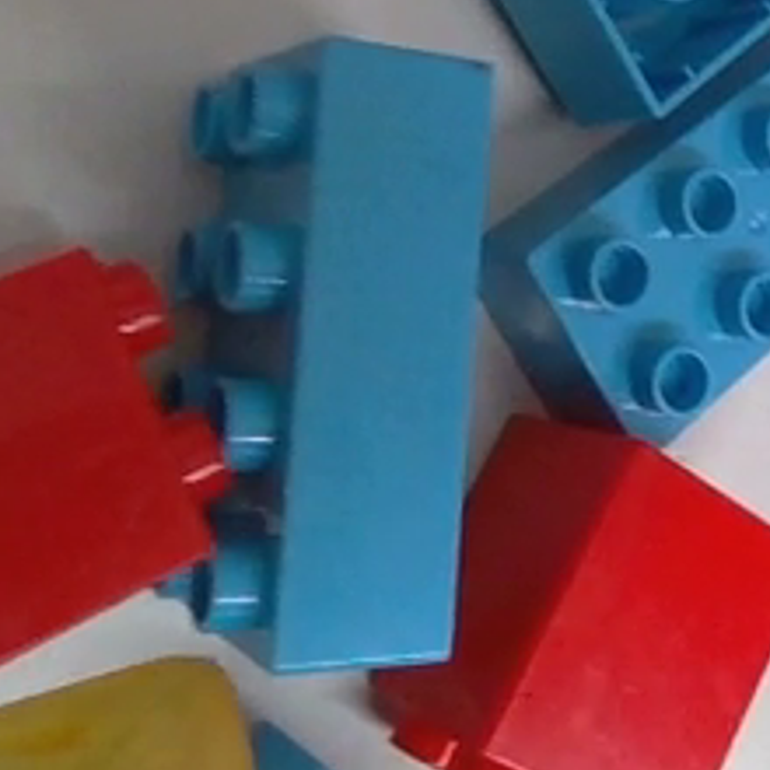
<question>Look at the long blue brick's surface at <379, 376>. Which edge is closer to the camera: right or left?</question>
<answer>The left edge.</answer>
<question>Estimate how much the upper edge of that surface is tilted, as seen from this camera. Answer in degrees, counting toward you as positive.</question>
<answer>5</answer>
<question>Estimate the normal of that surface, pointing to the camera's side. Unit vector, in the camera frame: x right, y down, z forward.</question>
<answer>x=0.35, y=0.08, z=-0.93</answer>
